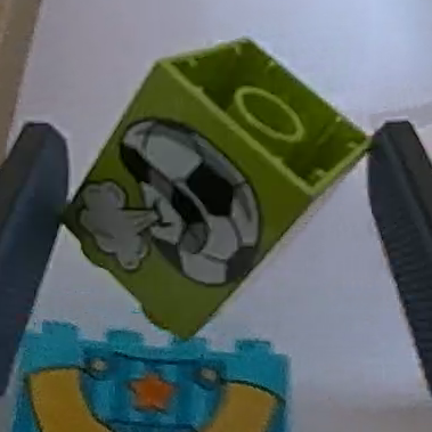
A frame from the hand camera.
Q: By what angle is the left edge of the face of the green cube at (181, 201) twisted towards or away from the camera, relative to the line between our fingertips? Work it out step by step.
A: Normal (right, down, forward): [-0.44, 0.31, -0.84]
Line between the fingertips: [1.00, 0.00, 0.02]
Result: 27° away.
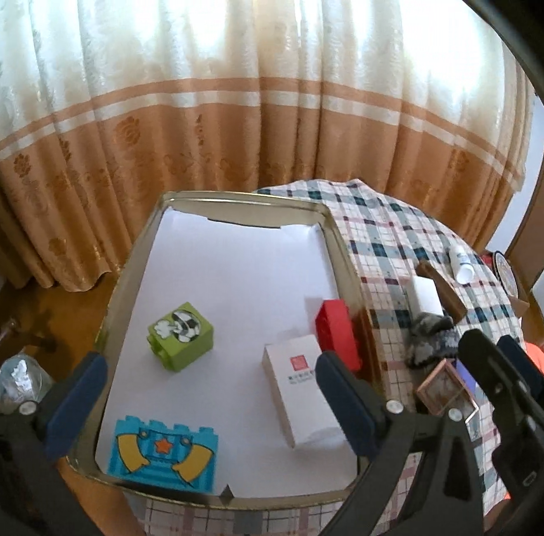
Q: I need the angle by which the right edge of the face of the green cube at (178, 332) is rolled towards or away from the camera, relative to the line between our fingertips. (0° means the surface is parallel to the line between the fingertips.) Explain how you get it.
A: Normal (right, down, forward): [0.18, -0.68, -0.71]
Line between the fingertips: [0.97, 0.01, 0.25]
Result: 1° towards.
